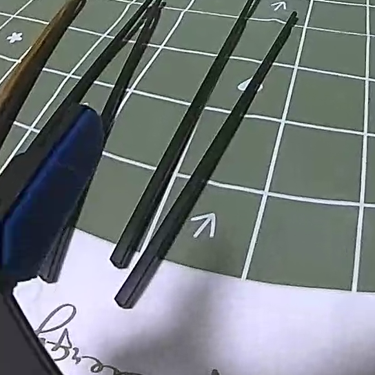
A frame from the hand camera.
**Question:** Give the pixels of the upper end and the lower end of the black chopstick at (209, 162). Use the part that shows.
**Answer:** (295, 12) and (121, 307)

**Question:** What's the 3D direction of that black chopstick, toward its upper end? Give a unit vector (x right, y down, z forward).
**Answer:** [0.46, -0.77, 0.44]

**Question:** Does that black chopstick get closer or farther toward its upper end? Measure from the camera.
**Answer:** Farther

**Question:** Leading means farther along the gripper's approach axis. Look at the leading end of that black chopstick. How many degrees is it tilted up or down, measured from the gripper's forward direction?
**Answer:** Up by 16 degrees

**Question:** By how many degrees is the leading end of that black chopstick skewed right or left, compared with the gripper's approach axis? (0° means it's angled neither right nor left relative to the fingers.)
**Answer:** Right by 21 degrees

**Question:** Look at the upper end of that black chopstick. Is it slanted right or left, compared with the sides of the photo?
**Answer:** Right

